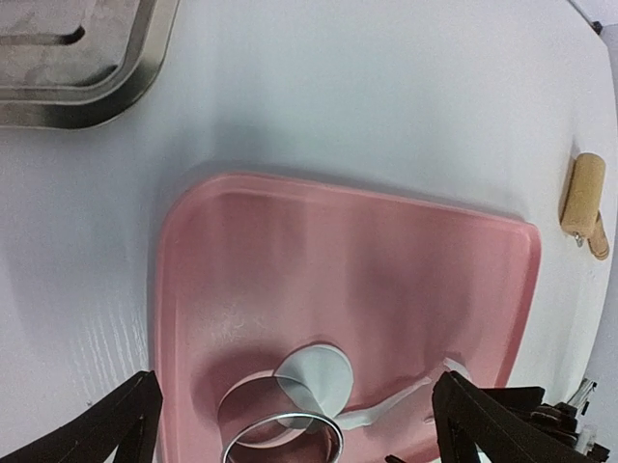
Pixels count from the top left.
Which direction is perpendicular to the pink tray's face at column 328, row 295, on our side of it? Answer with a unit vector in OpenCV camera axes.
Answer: (0.42, 0.14, -0.90)
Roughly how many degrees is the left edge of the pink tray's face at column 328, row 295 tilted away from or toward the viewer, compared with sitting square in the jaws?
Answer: Toward by 24°
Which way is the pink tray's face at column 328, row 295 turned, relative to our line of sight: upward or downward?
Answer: Down
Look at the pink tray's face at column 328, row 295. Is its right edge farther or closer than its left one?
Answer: Farther
